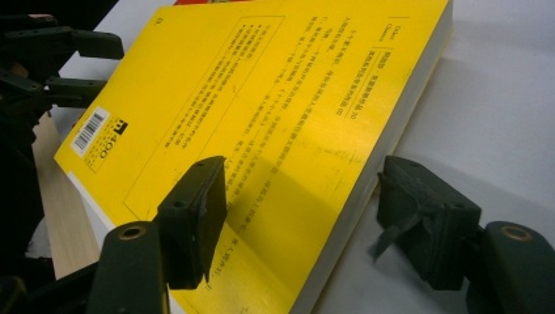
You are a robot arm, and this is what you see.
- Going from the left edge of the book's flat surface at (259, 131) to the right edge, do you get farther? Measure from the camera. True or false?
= False.
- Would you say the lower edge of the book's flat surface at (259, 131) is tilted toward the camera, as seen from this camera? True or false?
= True.
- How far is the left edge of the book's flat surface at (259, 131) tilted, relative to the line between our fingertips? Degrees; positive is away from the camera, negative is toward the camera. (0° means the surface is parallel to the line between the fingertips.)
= 28
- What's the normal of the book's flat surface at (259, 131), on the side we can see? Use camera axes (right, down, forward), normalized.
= x=-0.46, y=-0.37, z=-0.81
